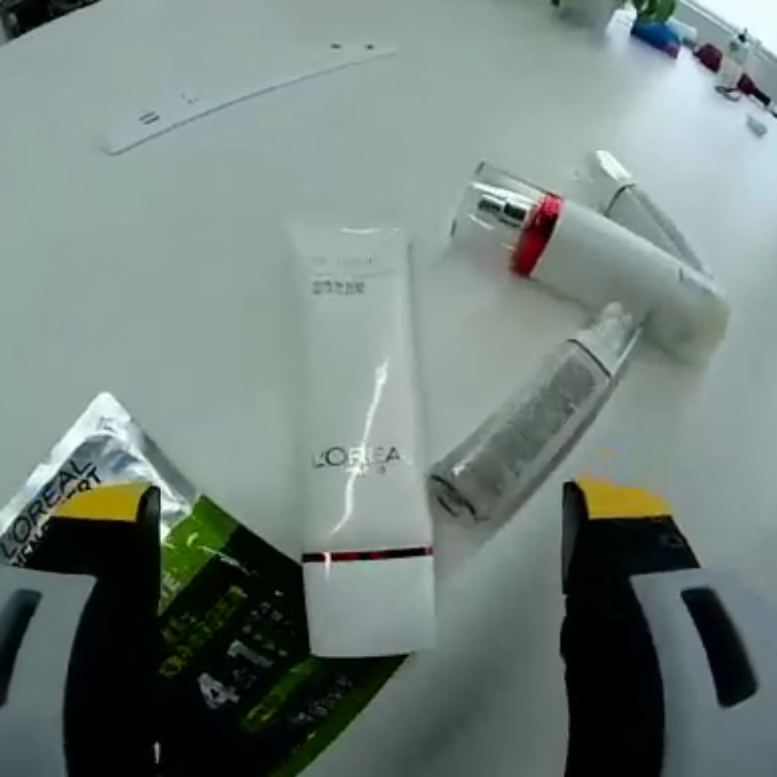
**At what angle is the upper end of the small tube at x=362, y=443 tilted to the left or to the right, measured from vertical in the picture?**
To the left by 2°

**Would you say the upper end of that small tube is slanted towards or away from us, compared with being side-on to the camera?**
Away from us

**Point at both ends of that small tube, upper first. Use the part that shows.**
x=356, y=225 and x=369, y=656

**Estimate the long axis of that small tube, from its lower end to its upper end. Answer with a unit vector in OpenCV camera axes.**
[-0.06, -0.86, 0.50]

